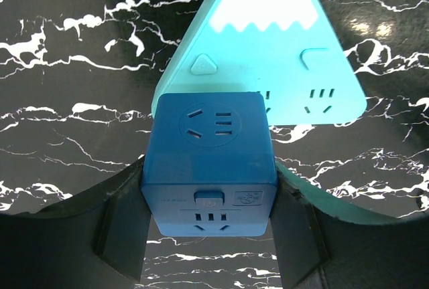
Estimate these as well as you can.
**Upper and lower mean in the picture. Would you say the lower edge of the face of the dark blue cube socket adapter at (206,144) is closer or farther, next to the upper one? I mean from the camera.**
Closer

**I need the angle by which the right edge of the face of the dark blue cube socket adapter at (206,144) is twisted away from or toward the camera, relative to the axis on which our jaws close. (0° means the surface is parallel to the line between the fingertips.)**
2° toward the camera

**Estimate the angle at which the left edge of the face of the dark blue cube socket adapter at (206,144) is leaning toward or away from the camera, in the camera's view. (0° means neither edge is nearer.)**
4° away from the camera

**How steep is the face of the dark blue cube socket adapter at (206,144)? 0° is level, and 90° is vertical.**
71°

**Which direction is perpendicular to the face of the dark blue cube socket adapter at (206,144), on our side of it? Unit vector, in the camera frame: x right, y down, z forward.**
[-0.03, -0.56, -0.83]

